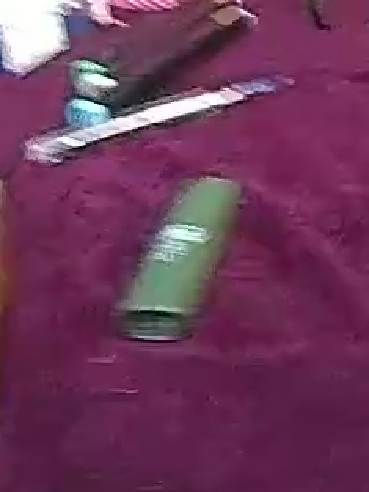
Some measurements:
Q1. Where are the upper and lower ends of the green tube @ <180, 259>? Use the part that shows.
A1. <221, 176> and <142, 343>

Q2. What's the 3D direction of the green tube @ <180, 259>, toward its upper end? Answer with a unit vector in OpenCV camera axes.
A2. x=0.26, y=-0.55, z=0.79

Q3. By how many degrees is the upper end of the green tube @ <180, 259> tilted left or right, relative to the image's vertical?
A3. Right by 26°.

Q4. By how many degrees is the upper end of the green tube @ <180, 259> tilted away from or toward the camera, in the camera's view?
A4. Away by 52°.

